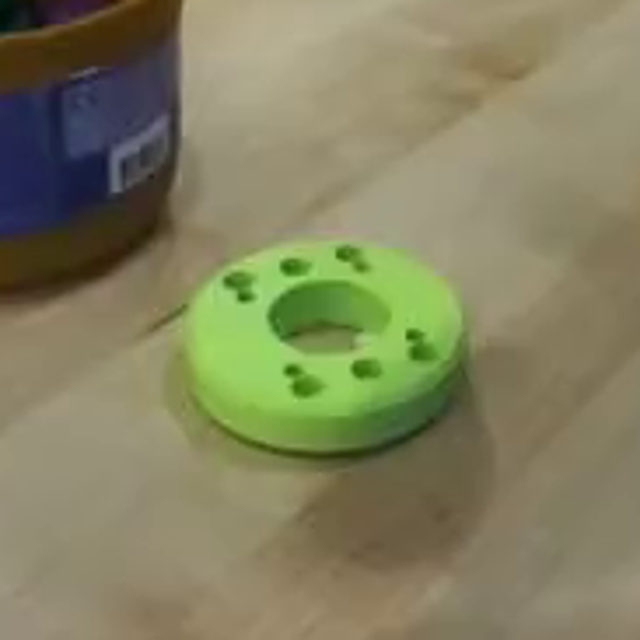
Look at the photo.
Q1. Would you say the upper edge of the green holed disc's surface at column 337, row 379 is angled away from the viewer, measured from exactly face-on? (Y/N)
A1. Y

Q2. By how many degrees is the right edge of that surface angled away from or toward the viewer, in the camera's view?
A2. toward by 1°

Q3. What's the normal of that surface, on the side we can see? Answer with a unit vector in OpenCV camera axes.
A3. x=-0.02, y=-0.77, z=-0.63

